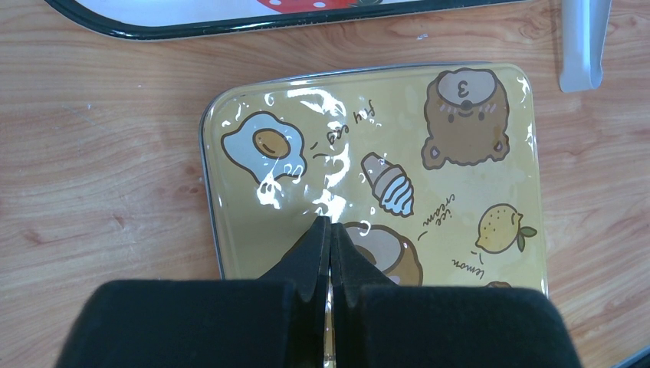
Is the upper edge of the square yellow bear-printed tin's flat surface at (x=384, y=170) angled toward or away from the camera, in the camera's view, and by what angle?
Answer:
toward by 3 degrees
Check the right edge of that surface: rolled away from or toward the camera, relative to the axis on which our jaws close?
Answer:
away
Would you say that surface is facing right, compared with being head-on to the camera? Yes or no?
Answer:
yes
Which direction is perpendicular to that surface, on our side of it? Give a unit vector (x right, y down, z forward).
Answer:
x=0.35, y=0.08, z=-0.93
